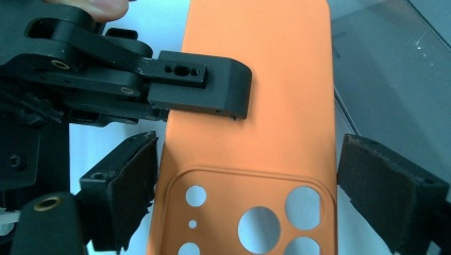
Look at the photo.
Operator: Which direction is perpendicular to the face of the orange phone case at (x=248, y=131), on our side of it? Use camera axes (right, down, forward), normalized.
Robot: (-0.01, -0.22, -0.97)
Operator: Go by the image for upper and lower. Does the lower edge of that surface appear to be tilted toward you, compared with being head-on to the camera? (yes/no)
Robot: yes
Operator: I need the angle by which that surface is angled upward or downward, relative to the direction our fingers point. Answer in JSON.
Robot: {"direction": "up", "degrees": 31}
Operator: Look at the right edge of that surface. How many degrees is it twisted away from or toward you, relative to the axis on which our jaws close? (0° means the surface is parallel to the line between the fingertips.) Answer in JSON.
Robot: {"direction": "toward", "degrees": 1}
